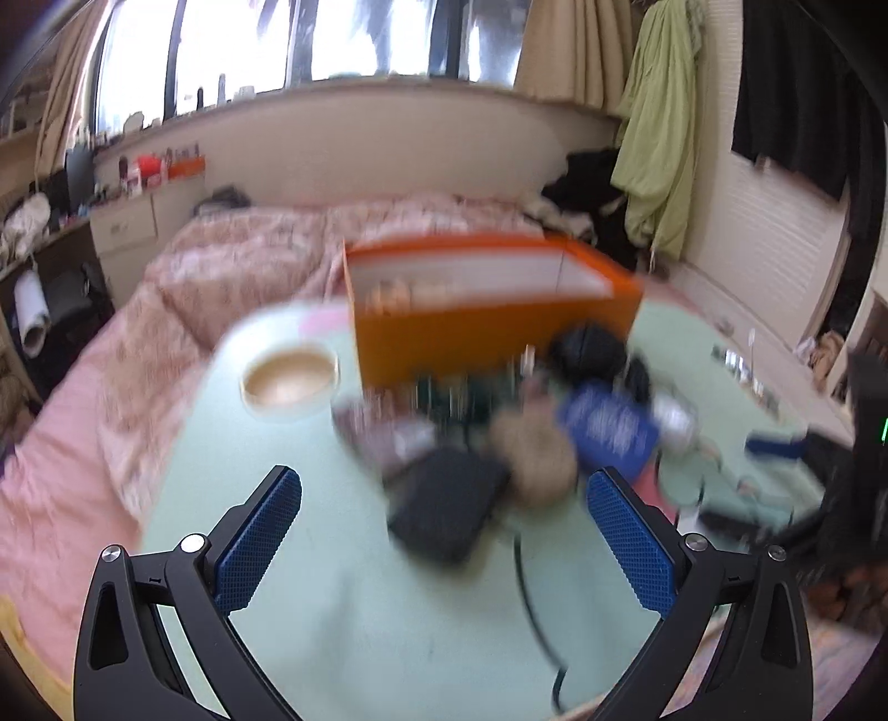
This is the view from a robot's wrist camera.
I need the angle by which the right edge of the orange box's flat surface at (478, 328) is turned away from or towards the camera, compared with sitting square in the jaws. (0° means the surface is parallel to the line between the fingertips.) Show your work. Normal (right, down, forward): (0.30, 0.62, -0.73)
Line between the fingertips: (1.00, 0.01, 0.02)
Result: 17 deg away
